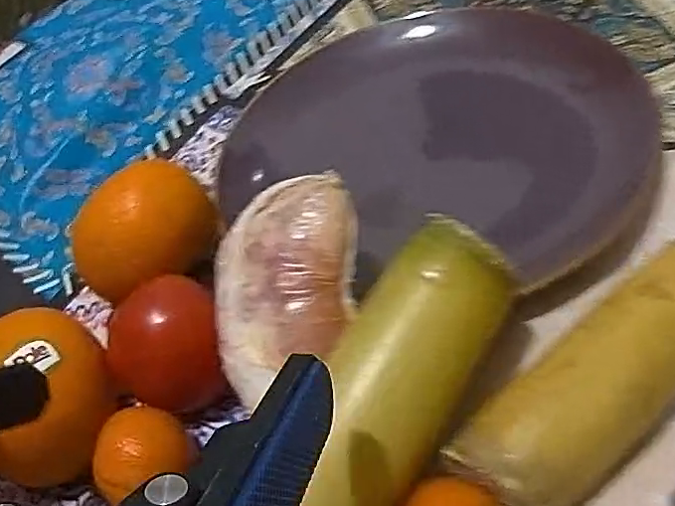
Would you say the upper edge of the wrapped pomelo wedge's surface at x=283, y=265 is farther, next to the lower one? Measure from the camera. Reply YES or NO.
YES

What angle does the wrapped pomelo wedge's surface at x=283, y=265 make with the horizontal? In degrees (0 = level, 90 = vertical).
27°

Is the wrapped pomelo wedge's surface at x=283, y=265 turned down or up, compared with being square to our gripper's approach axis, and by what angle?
36° up

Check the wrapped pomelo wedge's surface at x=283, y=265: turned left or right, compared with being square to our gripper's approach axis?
right

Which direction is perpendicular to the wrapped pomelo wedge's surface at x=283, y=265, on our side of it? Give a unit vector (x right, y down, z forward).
(-0.01, -0.29, -0.96)

